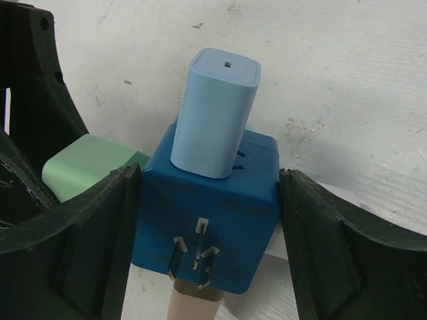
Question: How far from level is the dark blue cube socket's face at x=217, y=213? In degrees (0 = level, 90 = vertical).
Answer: 50°

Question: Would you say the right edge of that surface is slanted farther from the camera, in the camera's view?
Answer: No

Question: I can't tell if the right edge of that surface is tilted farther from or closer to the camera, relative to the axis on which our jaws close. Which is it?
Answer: Closer

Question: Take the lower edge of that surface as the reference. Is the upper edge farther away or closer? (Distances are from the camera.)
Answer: Closer

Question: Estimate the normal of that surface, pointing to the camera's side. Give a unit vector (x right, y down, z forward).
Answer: x=-0.15, y=0.48, z=-0.86

